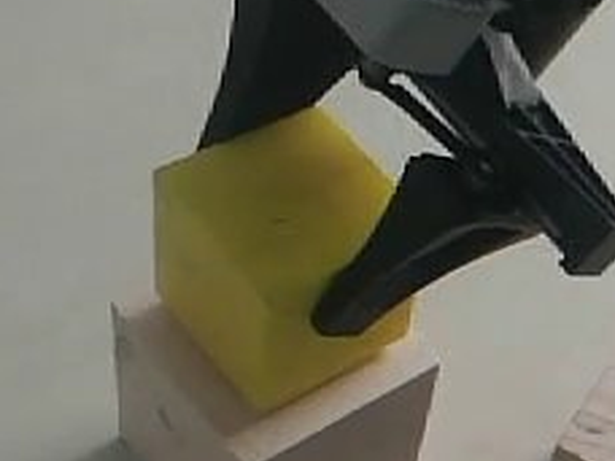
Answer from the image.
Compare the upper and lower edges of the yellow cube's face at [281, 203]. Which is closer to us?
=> The lower edge
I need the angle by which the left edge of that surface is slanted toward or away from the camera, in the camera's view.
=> 2° toward the camera
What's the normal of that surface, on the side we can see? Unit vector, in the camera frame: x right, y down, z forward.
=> x=0.04, y=-0.64, z=-0.77
